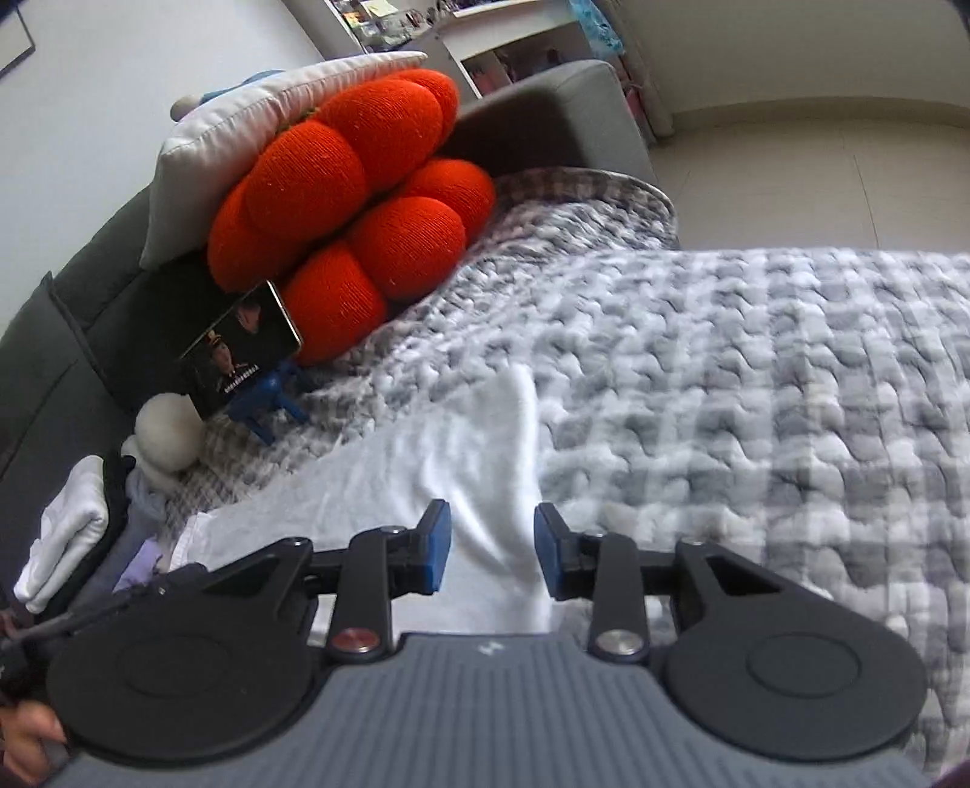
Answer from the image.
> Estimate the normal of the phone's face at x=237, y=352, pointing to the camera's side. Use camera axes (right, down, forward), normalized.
(-0.15, 0.23, -0.96)
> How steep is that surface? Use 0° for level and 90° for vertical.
62°
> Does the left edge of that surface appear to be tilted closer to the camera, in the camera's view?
no
